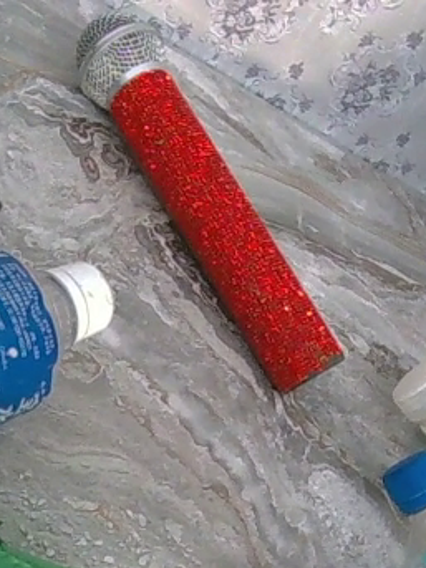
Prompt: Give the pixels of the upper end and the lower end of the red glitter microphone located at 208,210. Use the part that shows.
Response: 95,18 and 309,381

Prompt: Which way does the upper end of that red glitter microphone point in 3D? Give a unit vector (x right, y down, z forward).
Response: (-0.50, -0.84, 0.21)

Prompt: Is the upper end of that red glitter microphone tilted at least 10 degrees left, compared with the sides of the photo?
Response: yes

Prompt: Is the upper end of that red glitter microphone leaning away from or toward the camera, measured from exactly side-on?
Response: away

